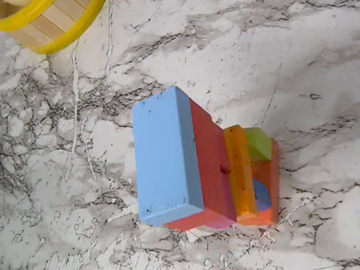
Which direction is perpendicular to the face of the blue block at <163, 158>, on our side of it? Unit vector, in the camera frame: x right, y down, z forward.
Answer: x=-0.54, y=-0.33, z=-0.77
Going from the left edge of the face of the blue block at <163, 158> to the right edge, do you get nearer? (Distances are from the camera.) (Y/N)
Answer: Y
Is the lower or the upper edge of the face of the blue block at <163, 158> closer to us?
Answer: lower
